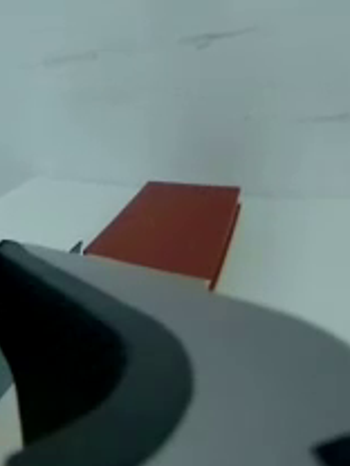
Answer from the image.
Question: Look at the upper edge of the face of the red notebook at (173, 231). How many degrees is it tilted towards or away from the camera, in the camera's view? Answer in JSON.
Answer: {"direction": "away", "degrees": 59}

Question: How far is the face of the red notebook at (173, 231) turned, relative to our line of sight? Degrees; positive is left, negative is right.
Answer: 3

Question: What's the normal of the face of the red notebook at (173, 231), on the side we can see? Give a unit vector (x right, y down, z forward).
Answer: (-0.02, -0.85, -0.52)

